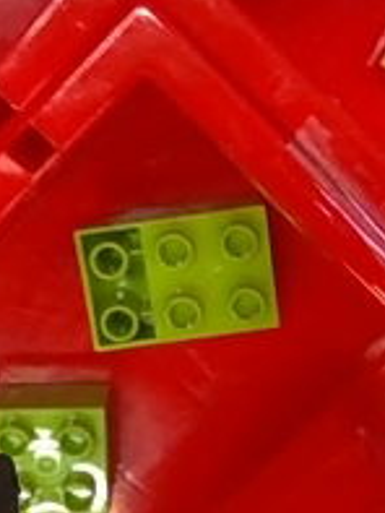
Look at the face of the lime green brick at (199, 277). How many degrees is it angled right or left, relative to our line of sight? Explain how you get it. Normal (right, down, forward): [-0.01, 0.17, -0.98]
Result: 0 degrees
